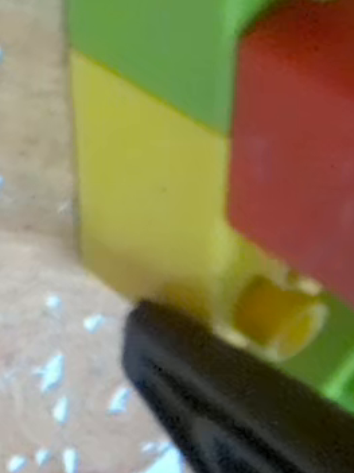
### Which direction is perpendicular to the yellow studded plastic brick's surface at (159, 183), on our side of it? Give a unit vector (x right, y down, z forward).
x=-0.55, y=0.68, z=-0.49

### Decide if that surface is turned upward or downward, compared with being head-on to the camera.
down

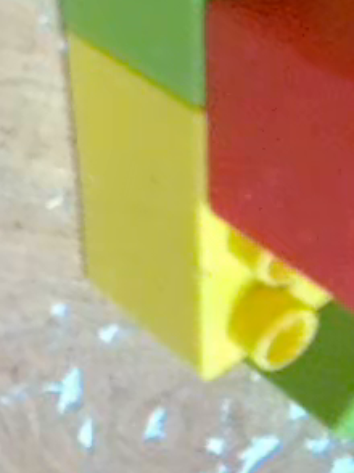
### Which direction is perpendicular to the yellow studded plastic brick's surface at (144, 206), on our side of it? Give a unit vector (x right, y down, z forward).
x=-0.62, y=0.59, z=-0.52

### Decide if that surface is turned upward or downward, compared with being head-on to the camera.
down

